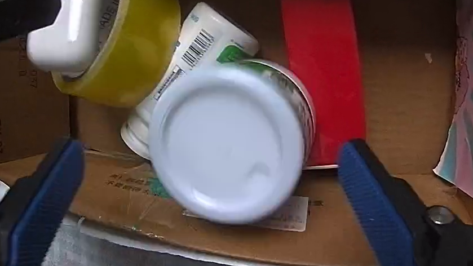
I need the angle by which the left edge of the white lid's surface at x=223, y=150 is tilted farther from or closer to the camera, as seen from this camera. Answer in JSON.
{"direction": "farther", "degrees": 16}
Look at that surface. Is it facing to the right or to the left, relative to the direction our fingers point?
left
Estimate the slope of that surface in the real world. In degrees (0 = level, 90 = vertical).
5°
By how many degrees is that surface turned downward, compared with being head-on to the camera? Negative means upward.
8
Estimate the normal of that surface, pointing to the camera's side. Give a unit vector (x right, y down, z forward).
x=-0.24, y=0.08, z=-0.97
